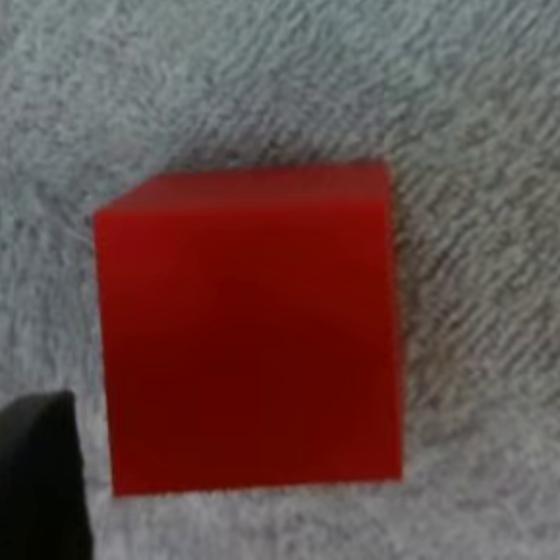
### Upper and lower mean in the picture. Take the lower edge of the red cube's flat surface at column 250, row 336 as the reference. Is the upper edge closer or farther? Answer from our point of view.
closer

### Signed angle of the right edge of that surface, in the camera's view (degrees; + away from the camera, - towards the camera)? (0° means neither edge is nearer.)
-4

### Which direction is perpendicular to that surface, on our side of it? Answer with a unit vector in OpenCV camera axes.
x=-0.05, y=0.23, z=-0.97

